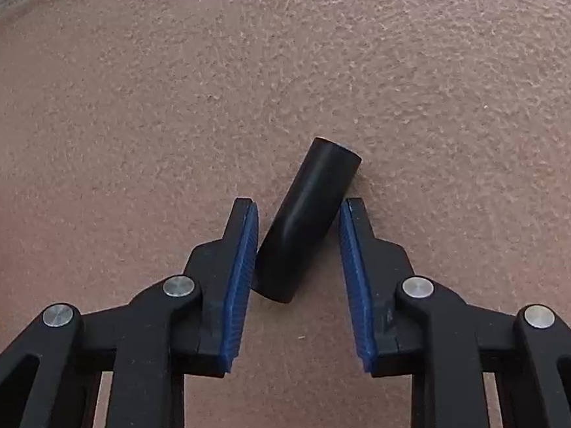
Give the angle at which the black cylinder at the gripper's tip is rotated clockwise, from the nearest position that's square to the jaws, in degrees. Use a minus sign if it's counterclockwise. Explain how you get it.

Ends: upper <339, 145>; lower <264, 296>
Axis, lower to upper (right, down, forward): (0.44, -0.89, -0.10)
Fingers: (0.02, -0.50, 0.87)
Result: 28

